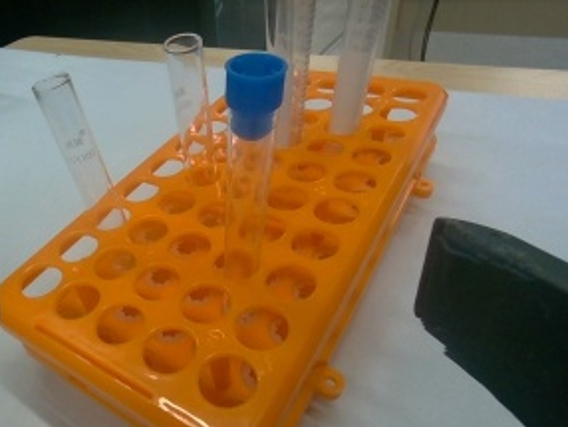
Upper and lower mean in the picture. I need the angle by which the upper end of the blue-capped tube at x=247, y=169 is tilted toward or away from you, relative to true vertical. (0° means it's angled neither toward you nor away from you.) 2 degrees toward me
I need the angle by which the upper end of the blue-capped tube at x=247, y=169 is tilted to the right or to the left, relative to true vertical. 6 degrees to the right
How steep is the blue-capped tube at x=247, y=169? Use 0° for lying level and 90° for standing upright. 84 degrees
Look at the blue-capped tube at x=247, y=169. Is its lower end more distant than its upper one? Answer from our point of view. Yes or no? yes
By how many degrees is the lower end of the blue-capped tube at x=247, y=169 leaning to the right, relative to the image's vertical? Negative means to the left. -4
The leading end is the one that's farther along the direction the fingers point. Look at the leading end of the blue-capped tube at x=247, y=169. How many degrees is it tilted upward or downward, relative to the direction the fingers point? 63 degrees downward
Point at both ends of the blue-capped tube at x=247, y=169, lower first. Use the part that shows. x=240, y=278 and x=255, y=52
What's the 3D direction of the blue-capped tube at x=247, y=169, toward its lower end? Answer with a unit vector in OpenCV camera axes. (-0.11, 0.74, 0.66)
